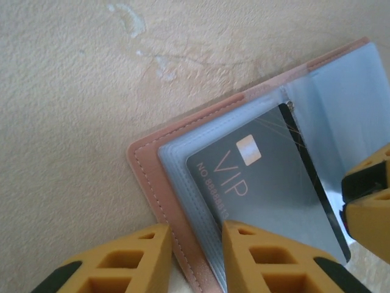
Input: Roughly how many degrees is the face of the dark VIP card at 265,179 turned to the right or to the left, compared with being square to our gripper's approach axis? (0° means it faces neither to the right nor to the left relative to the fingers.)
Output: to the right by 23°
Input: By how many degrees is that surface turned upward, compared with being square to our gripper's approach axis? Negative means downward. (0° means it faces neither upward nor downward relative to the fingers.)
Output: 28
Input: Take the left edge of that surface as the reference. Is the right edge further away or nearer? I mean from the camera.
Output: further away
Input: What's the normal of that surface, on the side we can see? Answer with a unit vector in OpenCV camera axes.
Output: [0.36, -0.03, -0.93]
